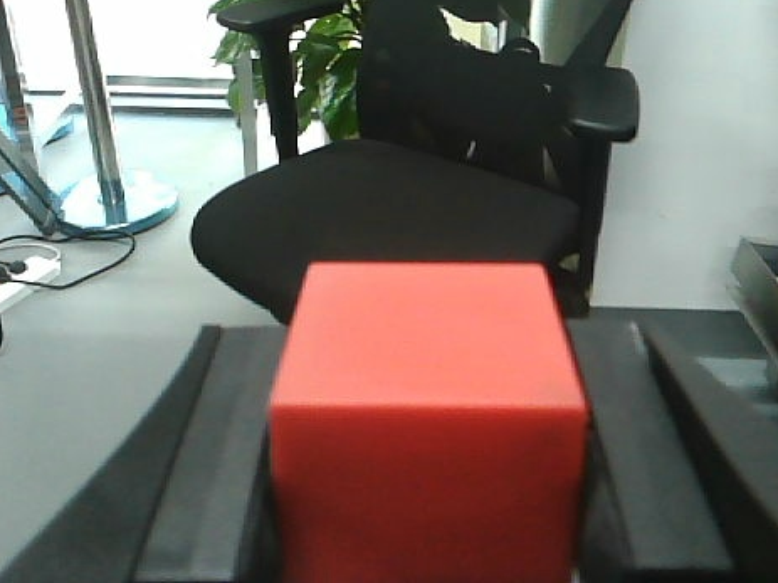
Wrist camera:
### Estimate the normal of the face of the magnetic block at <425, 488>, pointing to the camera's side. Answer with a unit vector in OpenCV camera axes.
(-0.02, 0.51, -0.86)

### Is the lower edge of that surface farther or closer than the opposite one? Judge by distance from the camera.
Farther.

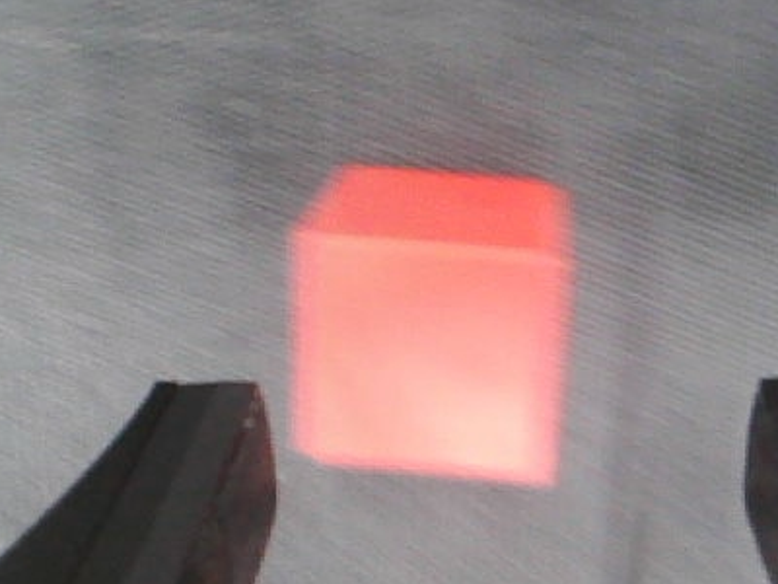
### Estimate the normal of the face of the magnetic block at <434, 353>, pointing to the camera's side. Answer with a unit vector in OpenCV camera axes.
(-0.19, 0.35, -0.92)

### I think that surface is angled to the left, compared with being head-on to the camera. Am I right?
Yes.

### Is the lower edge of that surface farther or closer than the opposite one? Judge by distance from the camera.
Farther.

